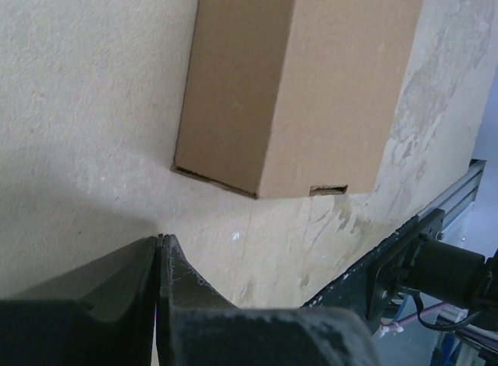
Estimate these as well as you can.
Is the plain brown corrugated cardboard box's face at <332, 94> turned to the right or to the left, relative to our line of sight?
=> right
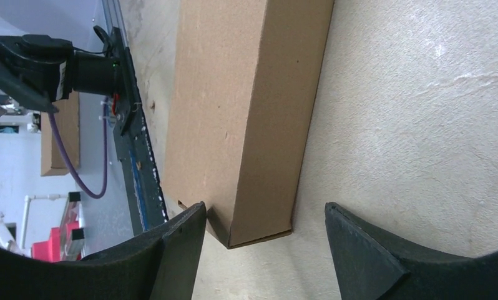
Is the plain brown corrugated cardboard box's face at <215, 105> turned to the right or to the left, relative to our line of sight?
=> left
